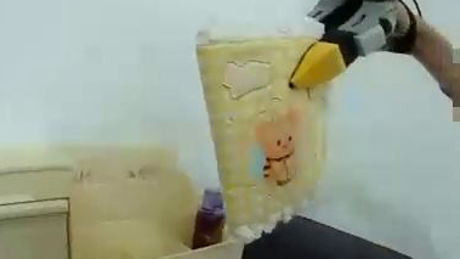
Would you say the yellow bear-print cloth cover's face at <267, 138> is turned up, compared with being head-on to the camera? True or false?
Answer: false
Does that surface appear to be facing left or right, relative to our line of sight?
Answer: right
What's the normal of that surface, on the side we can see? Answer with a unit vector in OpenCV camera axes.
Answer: (0.49, 0.21, -0.85)
